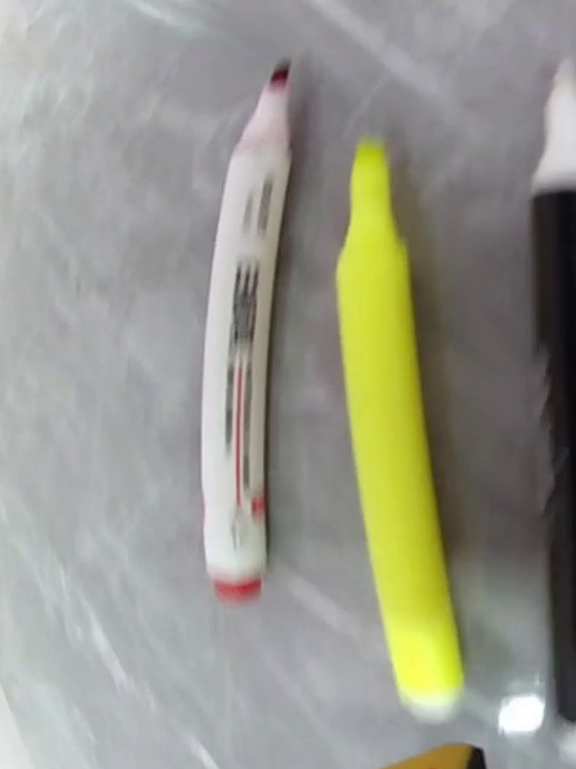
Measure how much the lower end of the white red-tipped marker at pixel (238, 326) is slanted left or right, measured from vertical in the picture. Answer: Left by 5°.
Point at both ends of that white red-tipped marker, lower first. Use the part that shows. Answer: (240, 600) and (285, 62)
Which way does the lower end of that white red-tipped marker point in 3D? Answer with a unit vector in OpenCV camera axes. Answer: x=-0.04, y=1.00, z=0.07
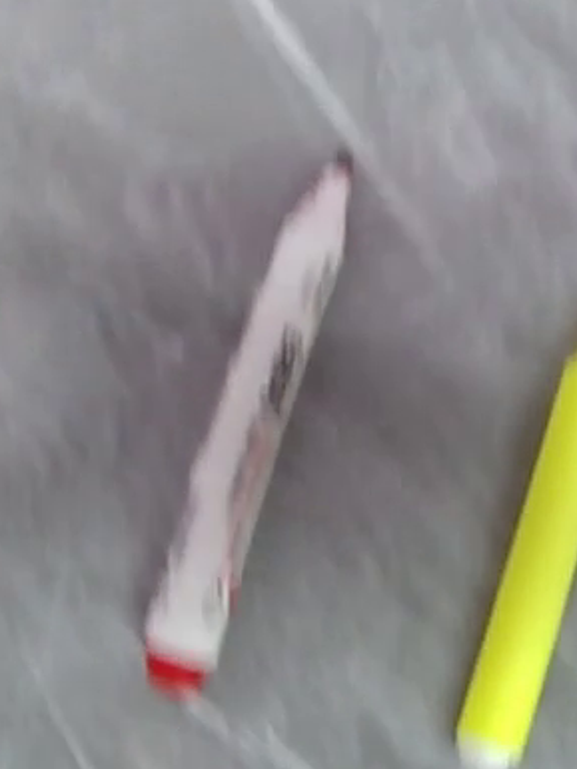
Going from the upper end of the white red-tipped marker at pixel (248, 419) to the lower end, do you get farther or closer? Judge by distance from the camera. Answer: Closer.
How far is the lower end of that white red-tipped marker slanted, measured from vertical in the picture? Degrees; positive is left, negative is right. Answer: 18
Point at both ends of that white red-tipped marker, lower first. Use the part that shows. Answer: (171, 693) and (347, 155)
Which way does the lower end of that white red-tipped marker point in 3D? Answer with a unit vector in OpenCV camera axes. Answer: x=-0.28, y=0.90, z=-0.32
